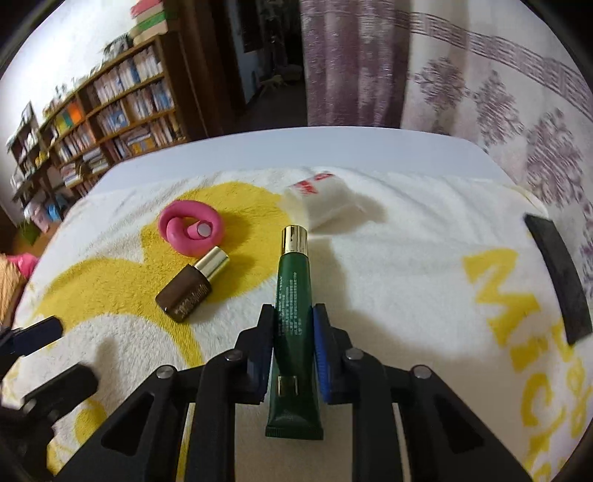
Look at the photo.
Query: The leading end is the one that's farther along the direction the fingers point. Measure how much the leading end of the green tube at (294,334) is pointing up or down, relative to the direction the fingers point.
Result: 33° up
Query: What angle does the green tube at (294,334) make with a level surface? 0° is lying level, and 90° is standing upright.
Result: 4°
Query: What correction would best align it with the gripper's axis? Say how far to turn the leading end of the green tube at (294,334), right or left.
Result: 0°
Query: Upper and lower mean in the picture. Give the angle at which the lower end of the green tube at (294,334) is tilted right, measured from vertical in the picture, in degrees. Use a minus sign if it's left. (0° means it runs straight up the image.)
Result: 0
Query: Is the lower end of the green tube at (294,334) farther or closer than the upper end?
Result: closer
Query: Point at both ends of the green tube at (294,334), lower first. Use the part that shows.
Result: (294,440) and (294,225)
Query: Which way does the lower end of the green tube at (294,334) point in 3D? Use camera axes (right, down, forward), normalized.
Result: [0.01, 0.70, -0.71]
